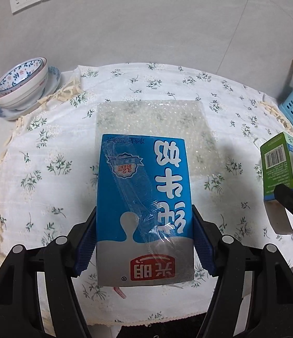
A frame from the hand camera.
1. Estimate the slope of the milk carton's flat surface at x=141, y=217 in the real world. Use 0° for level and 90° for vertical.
3 degrees
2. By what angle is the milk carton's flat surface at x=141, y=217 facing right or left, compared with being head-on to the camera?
Right by 6 degrees
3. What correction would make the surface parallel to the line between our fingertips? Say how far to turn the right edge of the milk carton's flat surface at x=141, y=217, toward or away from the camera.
Turn it toward the camera by 6 degrees
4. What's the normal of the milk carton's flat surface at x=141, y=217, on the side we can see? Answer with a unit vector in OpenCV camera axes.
x=0.13, y=-0.35, z=-0.93
